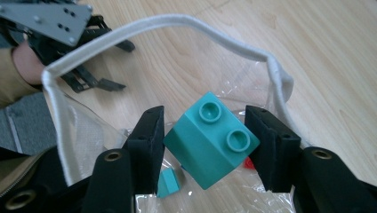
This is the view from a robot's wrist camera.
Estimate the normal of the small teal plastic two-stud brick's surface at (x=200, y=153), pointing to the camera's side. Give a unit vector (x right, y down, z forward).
[-0.43, 0.24, -0.87]

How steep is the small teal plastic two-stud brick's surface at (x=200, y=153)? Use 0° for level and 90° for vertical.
36°.

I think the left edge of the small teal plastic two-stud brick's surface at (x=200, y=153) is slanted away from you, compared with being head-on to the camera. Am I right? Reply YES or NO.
YES

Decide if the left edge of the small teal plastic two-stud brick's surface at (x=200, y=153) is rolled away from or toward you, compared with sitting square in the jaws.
Away.

